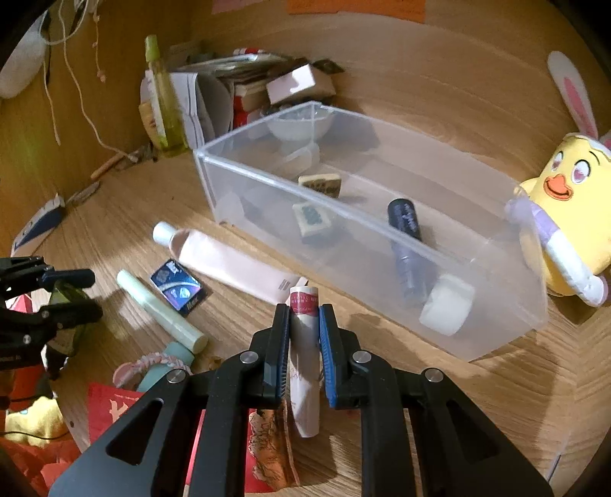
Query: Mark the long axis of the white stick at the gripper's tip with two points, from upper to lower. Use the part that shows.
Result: x=302, y=286 and x=306, y=437
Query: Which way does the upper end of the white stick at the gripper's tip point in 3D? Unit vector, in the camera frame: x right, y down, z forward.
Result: x=-0.03, y=-0.97, z=0.24
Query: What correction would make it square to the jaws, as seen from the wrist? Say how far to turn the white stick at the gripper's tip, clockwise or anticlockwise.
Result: Turn it 2° clockwise
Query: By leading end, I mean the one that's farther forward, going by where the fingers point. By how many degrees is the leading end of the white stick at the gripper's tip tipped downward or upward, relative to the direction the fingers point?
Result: 63° up
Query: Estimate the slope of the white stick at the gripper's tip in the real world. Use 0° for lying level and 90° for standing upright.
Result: 27°
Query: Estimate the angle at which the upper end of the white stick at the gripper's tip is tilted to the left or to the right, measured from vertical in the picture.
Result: 1° left
